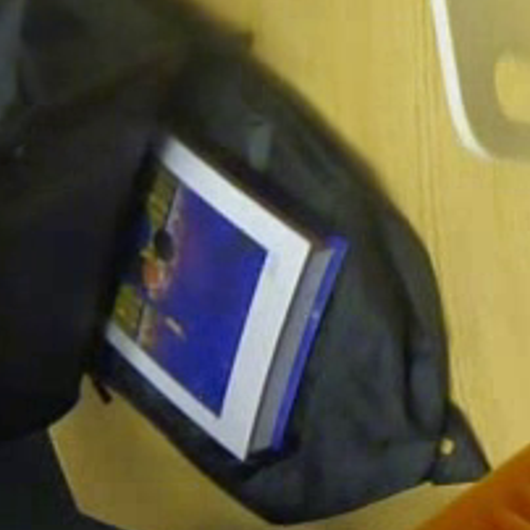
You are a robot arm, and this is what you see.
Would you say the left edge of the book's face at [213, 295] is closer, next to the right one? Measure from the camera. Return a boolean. False
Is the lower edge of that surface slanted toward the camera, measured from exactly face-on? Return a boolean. False
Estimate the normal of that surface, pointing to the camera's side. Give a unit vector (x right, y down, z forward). x=-0.70, y=0.14, z=-0.70
